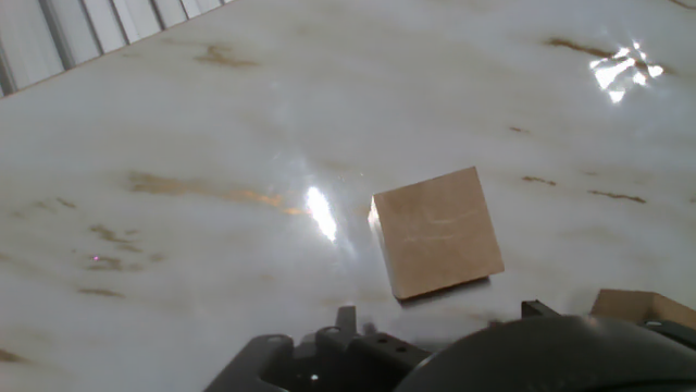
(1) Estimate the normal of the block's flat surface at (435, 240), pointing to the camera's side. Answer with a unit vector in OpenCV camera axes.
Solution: x=-0.04, y=-0.13, z=-0.99
